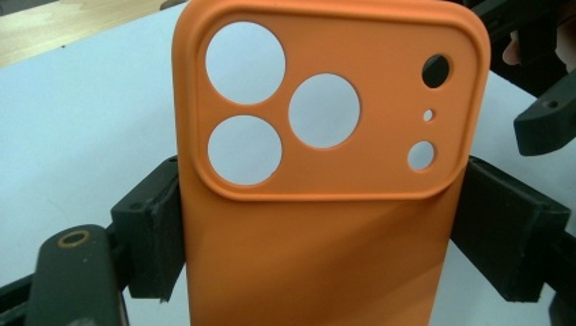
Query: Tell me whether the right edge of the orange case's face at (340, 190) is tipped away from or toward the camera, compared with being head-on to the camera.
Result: away
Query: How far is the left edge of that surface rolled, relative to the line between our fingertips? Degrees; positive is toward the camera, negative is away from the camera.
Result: 6
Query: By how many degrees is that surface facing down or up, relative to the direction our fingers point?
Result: 1° down
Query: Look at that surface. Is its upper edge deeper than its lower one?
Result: nope
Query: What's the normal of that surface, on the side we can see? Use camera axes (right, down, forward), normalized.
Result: x=0.10, y=0.31, z=-0.95
